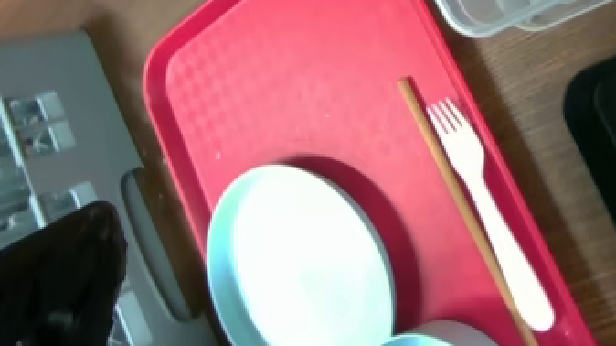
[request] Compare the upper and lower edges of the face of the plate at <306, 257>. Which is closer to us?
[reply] Upper.
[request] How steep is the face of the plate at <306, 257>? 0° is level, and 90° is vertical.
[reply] 0°.
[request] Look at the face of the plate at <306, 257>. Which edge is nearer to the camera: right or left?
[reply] Right.
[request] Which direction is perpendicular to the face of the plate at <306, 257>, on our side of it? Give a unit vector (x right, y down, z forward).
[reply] x=-0.63, y=0.23, z=-0.75
